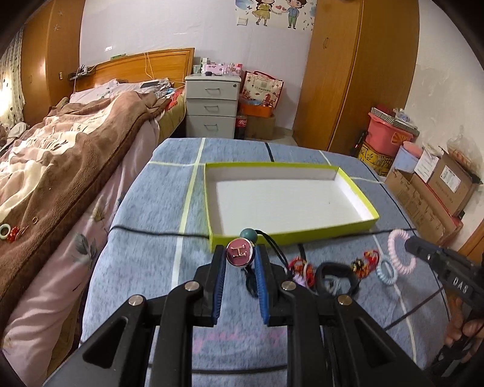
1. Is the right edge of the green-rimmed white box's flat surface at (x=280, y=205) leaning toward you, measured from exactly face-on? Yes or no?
no
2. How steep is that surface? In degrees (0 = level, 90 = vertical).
0 deg
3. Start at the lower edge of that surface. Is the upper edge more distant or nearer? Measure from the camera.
more distant
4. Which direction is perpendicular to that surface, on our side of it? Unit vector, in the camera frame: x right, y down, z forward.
[0.12, -0.75, -0.65]
